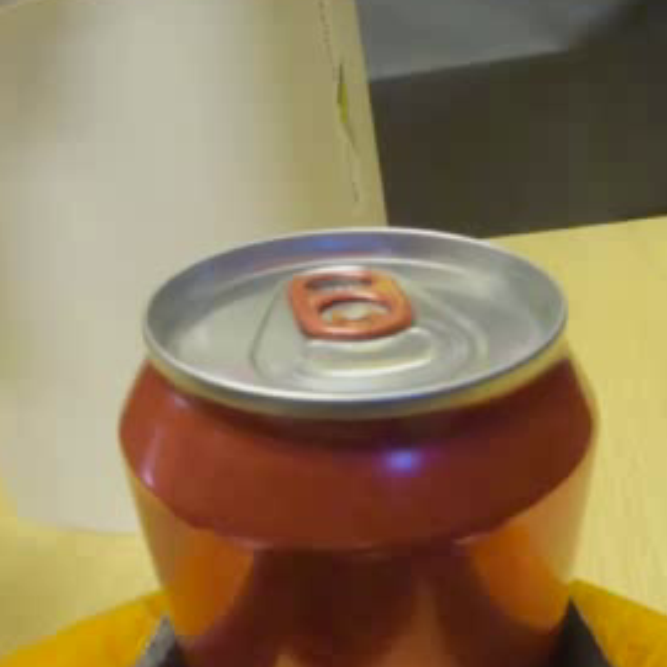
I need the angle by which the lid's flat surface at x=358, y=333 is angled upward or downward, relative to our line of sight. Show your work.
Normal (right, down, forward): [-0.05, -0.84, -0.54]
Result: 57° up.

